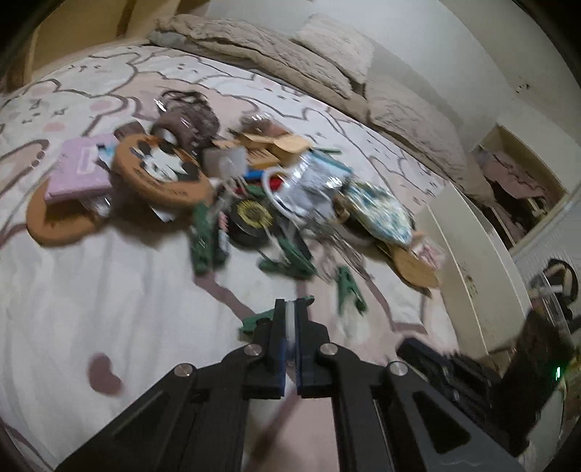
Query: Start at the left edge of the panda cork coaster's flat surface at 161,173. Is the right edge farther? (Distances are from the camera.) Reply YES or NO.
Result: YES
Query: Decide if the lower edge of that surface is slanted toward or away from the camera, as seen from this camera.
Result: toward
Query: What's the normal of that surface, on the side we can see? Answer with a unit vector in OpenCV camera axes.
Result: (0.70, -0.63, -0.35)
